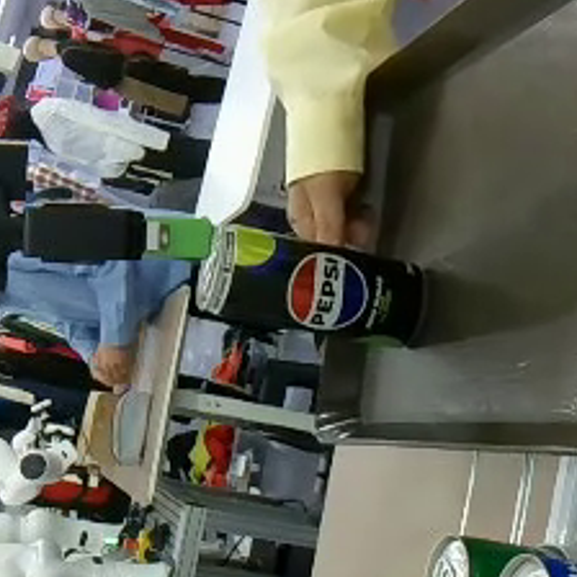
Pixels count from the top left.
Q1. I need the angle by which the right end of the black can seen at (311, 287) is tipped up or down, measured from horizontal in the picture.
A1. 11° down.

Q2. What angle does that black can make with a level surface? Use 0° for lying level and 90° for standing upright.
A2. 82°.

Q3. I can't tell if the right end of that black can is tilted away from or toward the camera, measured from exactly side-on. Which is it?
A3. Away from the camera.

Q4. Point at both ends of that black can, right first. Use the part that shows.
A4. (423, 309) and (199, 267)

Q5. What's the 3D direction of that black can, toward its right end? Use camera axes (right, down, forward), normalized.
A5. [0.90, 0.17, 0.40]

